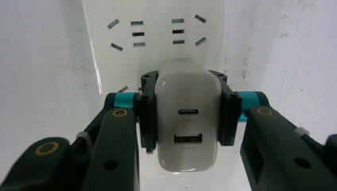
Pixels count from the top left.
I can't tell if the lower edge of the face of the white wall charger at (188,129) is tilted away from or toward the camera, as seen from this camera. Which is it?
away
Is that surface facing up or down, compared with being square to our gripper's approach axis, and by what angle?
1 degree down
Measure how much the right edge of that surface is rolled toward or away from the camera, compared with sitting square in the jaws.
2 degrees away
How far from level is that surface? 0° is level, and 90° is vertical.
3 degrees
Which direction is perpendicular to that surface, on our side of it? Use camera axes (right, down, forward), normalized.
(0.04, 0.33, -0.94)
